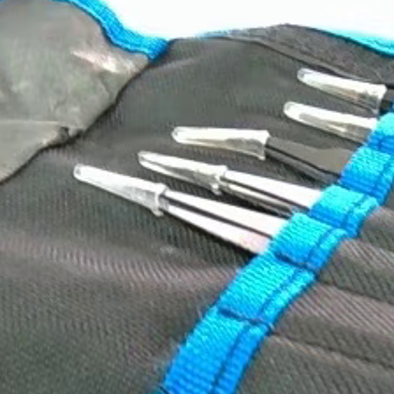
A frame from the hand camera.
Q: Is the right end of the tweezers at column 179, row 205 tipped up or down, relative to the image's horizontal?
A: Down.
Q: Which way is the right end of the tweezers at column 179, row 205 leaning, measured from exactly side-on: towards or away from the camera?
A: Towards.
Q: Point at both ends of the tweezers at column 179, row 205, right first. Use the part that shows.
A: column 279, row 242 and column 75, row 168
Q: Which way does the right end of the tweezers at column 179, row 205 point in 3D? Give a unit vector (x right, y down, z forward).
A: (0.82, 0.28, -0.50)
